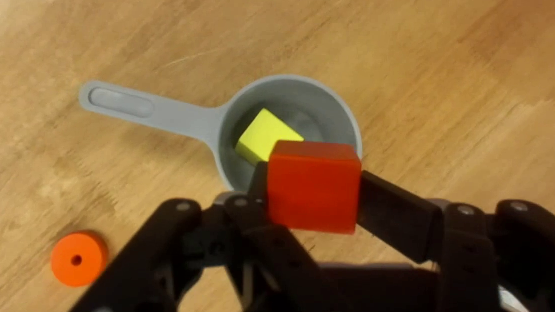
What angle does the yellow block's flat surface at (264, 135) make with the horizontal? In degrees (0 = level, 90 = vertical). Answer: 5°
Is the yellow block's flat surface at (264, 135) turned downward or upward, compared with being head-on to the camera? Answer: Upward
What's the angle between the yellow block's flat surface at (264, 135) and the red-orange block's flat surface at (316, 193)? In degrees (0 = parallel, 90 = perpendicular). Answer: 18°
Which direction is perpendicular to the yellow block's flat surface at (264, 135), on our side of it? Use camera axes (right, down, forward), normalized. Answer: x=0.02, y=-0.09, z=-1.00
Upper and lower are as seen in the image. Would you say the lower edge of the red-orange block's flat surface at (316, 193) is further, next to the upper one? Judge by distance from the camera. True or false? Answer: True
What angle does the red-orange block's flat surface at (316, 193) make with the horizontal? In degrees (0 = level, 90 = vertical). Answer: 20°
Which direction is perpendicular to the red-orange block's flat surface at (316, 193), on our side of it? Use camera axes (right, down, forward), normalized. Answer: x=-0.11, y=0.19, z=-0.98
